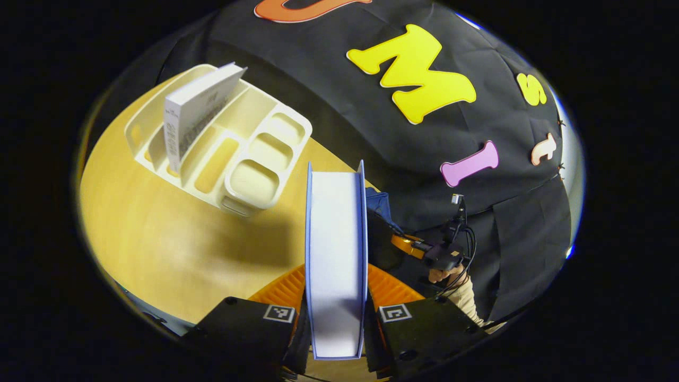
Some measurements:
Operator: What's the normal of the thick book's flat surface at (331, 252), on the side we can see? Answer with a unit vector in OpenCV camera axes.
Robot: x=0.03, y=-0.36, z=-0.93
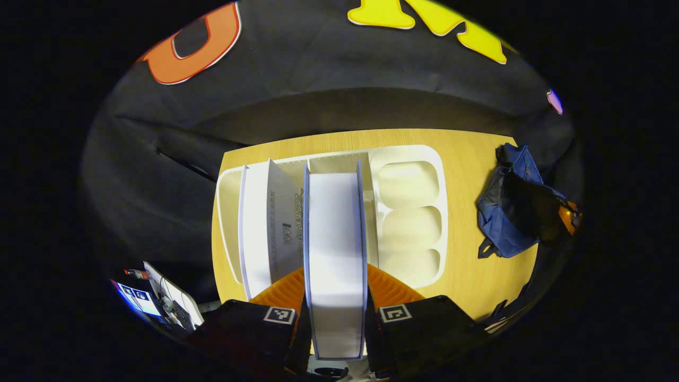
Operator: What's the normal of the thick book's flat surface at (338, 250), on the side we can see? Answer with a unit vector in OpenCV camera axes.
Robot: x=-0.07, y=-0.40, z=-0.91
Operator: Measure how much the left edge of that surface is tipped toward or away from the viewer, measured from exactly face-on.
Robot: 4 degrees away
